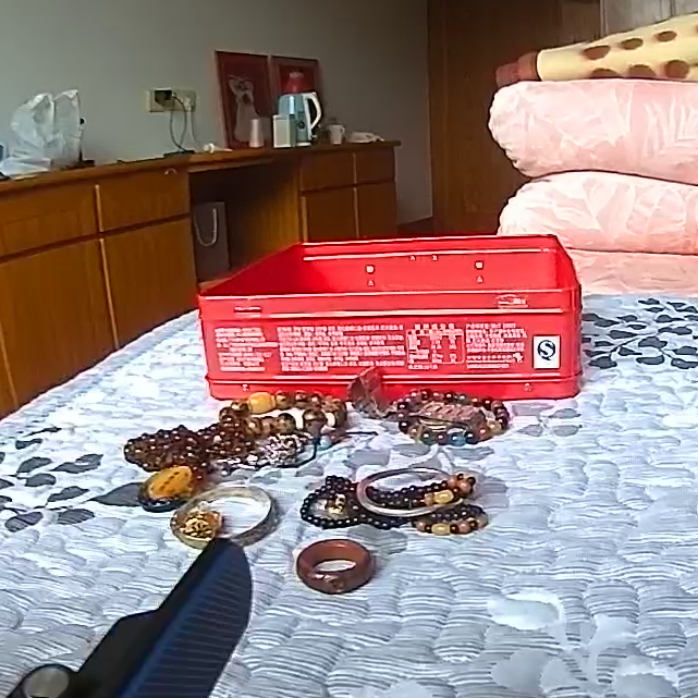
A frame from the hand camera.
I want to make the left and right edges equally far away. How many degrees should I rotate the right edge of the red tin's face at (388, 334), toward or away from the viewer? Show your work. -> Normal (right, down, forward): [-0.23, 0.29, -0.93]
Result: turn it 10 degrees away from the viewer
